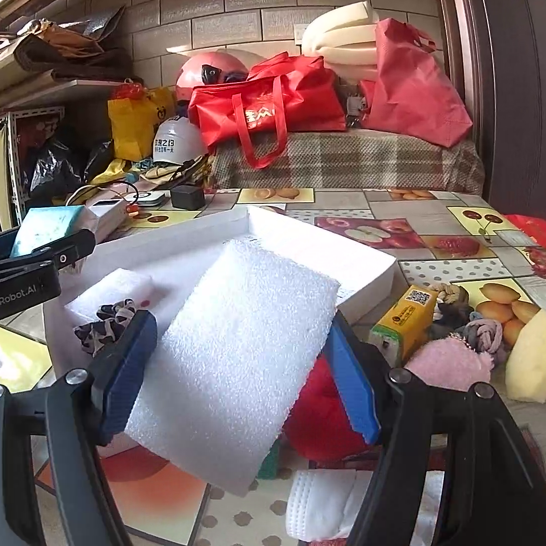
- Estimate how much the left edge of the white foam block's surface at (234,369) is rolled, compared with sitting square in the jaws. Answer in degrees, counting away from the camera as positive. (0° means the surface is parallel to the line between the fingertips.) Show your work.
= Normal (right, down, forward): x=0.00, y=-0.35, z=-0.94
Line between the fingertips: x=0.99, y=0.00, z=0.11
Result: 6
